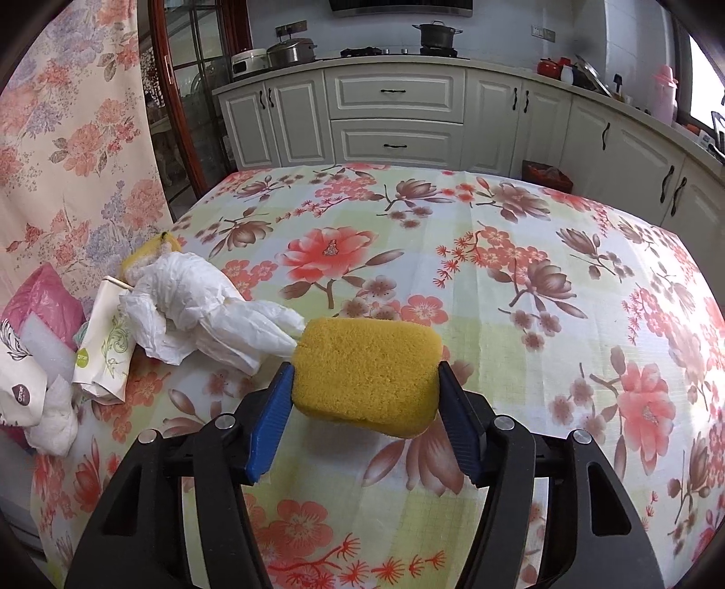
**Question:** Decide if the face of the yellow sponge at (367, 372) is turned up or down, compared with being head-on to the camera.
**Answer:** up

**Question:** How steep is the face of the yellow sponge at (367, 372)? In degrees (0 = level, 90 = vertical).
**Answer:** 3°

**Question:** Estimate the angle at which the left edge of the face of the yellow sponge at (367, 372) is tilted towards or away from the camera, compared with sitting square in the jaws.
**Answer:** away from the camera by 5°

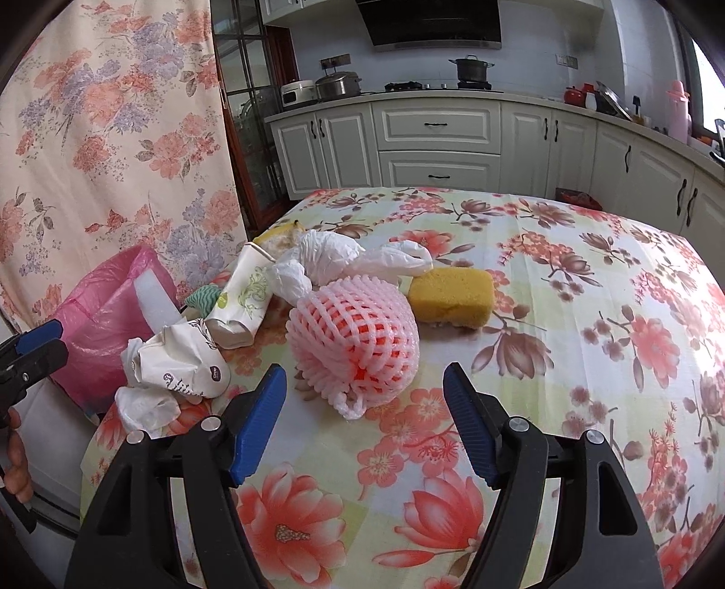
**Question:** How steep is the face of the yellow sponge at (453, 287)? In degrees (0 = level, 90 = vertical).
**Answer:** 1°

